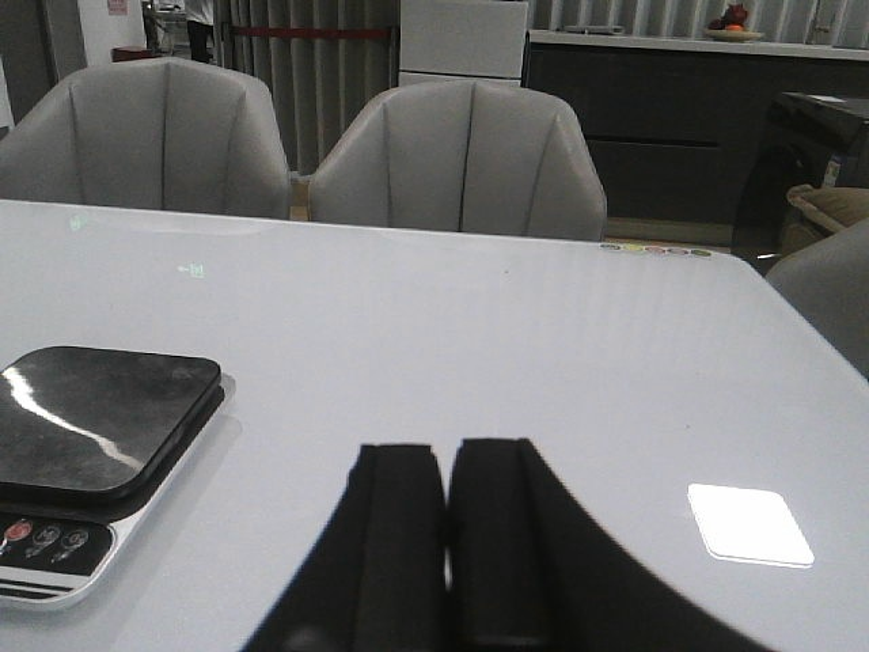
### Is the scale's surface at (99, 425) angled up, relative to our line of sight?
Yes

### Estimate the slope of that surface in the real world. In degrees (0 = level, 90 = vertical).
1 degree

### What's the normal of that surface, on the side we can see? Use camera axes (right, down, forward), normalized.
x=0.04, y=-0.90, z=-0.44

